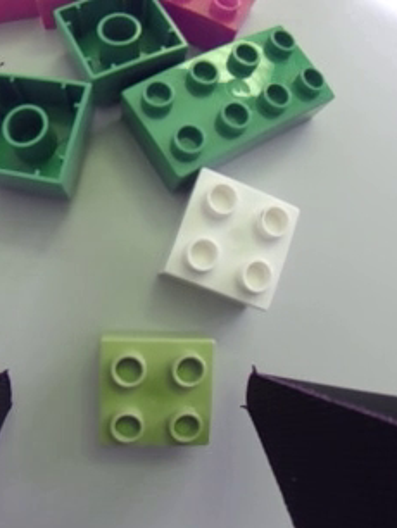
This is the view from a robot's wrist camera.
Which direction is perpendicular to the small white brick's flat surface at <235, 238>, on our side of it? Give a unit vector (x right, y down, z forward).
[0.18, -0.04, -0.98]
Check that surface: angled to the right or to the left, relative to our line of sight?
to the right
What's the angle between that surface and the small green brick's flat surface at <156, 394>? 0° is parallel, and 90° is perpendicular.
2 deg
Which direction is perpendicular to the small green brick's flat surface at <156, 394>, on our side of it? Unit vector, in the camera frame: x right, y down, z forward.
[0.16, -0.01, -0.99]
